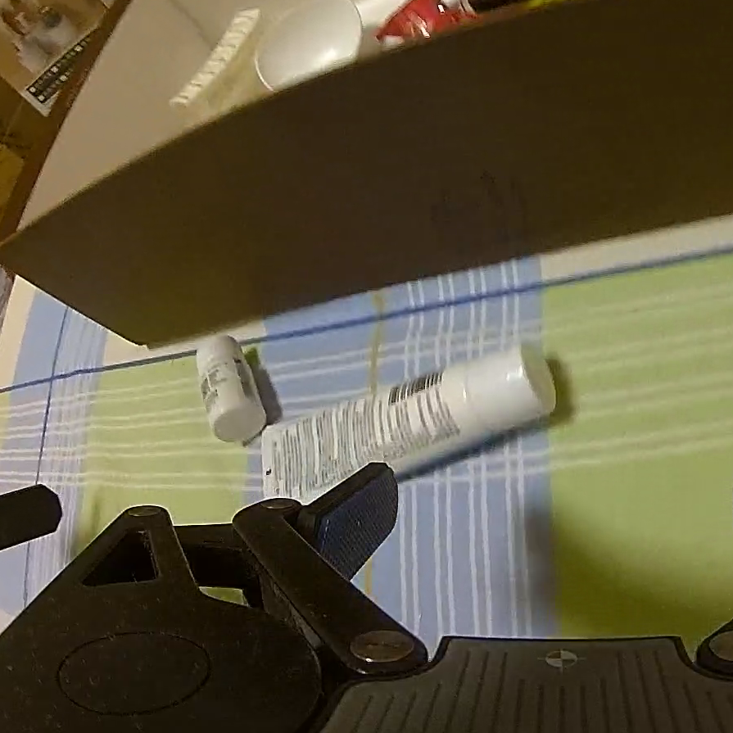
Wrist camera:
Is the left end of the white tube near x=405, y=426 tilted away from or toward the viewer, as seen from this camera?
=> away
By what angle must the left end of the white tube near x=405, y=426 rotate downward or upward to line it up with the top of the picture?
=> turn it 18° up
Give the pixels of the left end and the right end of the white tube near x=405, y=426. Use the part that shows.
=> x=257, y=471 and x=554, y=377
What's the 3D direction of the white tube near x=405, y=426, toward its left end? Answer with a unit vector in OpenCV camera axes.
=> x=-0.75, y=0.29, z=0.59
